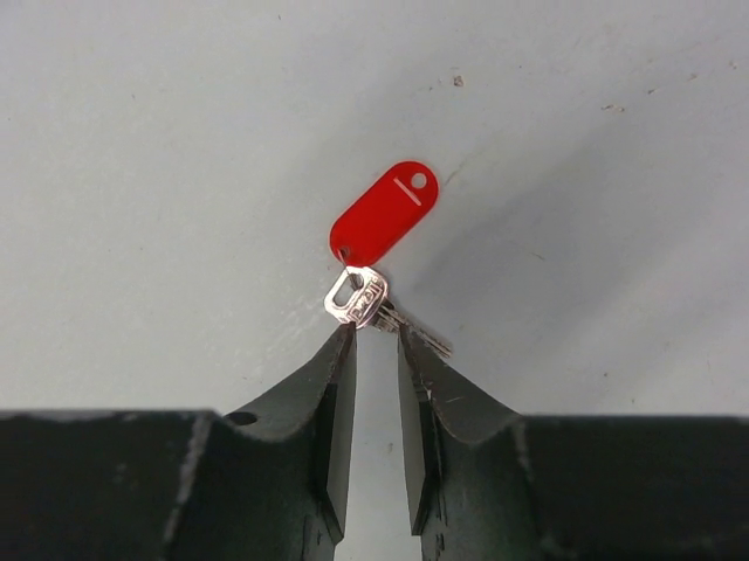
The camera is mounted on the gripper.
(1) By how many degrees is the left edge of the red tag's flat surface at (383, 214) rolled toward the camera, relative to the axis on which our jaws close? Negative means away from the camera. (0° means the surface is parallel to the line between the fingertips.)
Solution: -3
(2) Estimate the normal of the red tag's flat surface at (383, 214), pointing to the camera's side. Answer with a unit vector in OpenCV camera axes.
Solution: [-0.08, 0.01, -1.00]
